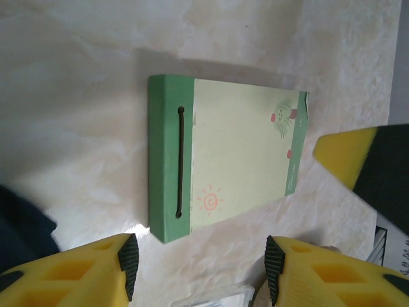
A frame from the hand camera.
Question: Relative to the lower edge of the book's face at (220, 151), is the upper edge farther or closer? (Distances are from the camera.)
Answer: closer

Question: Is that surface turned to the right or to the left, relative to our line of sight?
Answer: right

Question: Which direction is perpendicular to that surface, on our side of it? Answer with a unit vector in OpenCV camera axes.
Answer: [0.65, 0.18, -0.73]

